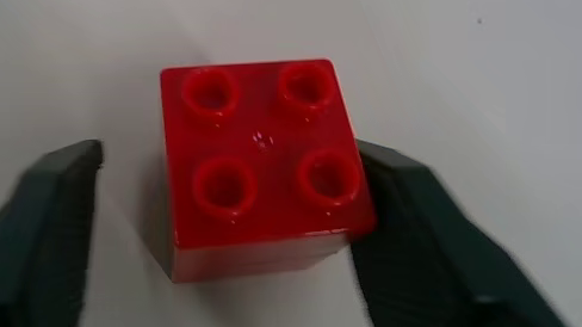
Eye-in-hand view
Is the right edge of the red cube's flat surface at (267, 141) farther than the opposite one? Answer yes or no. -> Yes.
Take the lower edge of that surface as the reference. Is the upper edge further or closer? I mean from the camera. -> Further.
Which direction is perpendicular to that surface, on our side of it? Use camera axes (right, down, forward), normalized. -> x=0.19, y=-0.33, z=-0.92
